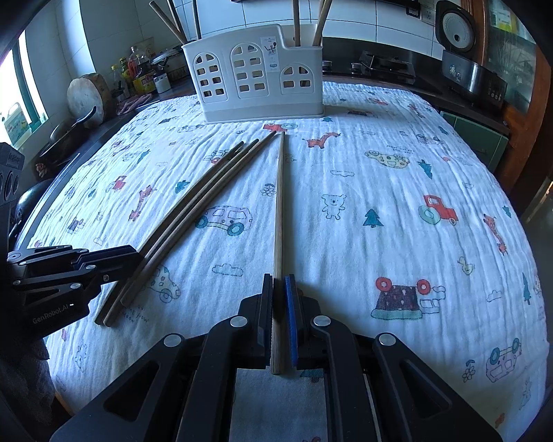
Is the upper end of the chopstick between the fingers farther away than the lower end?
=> Yes.
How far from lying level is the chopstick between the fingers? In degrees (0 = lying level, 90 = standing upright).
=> 1°.
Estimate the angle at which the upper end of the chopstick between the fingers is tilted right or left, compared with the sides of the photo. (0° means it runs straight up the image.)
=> Right by 1°.
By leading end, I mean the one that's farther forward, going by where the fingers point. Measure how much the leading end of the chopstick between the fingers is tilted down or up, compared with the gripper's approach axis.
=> Up by 38°.
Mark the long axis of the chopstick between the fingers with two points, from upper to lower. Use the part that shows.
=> (280, 132) and (276, 374)
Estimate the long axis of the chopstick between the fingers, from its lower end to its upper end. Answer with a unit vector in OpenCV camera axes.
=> [0.02, -0.78, 0.63]
